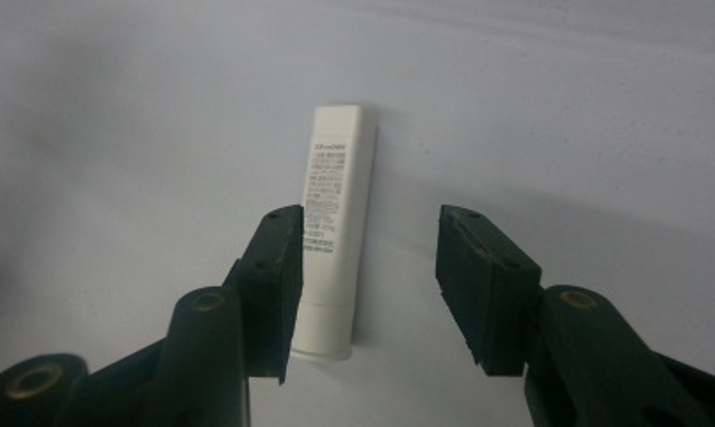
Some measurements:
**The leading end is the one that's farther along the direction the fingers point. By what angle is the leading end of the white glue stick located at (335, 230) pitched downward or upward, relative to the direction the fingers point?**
65° upward.

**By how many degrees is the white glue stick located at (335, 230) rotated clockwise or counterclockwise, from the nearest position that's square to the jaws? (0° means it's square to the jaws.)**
4° clockwise.

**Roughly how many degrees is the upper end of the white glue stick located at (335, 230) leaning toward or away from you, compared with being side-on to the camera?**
5° away from me.

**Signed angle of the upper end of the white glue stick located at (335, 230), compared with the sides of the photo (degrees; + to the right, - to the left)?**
4

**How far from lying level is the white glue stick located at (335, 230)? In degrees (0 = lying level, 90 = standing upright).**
4°.

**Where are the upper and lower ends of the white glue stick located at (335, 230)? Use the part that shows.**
(342, 104) and (327, 360)

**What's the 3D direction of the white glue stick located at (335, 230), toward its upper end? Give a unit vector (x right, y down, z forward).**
(0.05, -0.99, 0.12)

